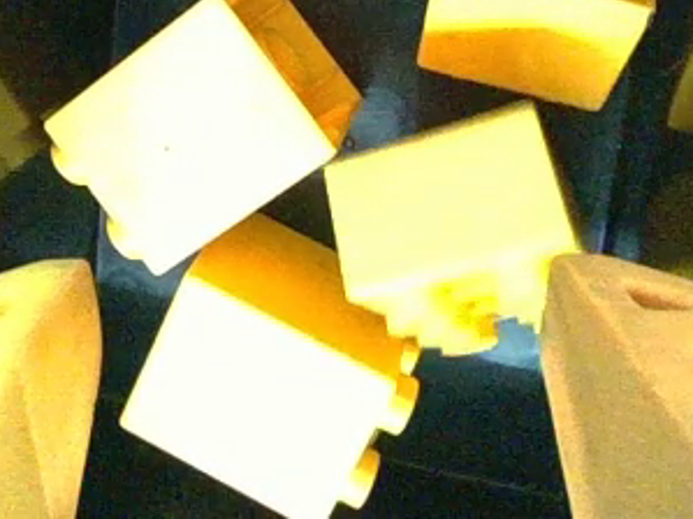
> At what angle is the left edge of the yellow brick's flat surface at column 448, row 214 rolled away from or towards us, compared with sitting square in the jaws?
away by 16 degrees
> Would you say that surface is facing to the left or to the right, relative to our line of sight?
left
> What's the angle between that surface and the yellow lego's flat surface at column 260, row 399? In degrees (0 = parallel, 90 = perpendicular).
23 degrees
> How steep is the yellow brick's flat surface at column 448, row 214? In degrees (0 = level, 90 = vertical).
23 degrees
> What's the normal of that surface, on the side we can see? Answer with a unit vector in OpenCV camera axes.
(-0.25, 0.02, -0.97)
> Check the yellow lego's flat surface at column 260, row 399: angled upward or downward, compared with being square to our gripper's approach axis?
up
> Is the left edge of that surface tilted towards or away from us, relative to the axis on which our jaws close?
away
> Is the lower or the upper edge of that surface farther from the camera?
lower
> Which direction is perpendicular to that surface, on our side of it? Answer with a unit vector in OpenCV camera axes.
(-0.14, 0.40, -0.90)
